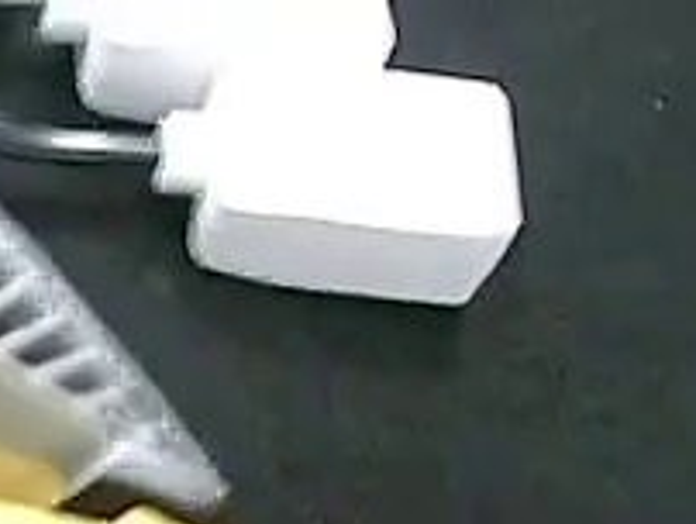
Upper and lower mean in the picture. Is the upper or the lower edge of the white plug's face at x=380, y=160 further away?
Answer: upper
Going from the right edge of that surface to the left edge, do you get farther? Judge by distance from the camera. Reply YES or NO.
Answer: NO
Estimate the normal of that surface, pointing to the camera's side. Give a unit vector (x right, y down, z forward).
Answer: [0.30, -0.49, -0.82]
